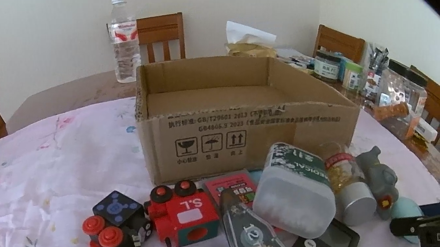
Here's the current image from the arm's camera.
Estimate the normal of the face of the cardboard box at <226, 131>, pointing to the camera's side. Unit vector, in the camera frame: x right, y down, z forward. x=0.29, y=0.45, z=-0.84
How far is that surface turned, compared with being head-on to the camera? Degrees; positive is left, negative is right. -21
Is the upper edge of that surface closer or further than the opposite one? Closer
